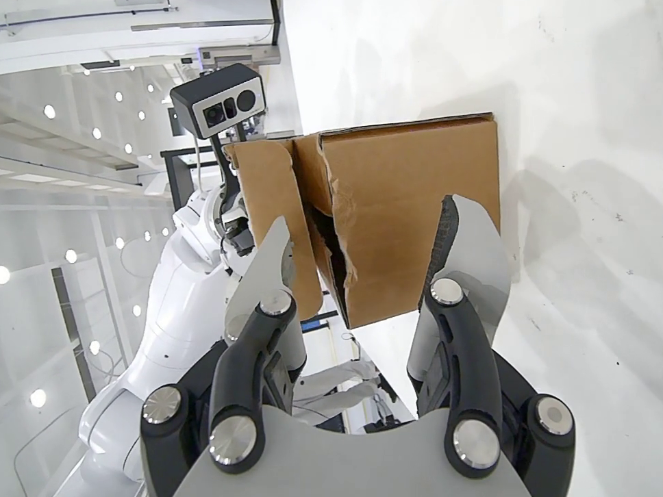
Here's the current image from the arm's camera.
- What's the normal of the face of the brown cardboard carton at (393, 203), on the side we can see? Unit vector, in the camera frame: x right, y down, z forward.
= (0.14, 0.30, -0.94)
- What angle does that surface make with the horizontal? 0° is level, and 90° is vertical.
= 85°
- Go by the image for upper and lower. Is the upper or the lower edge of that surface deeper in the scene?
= Lower
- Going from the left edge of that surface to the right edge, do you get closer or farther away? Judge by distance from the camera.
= Farther away
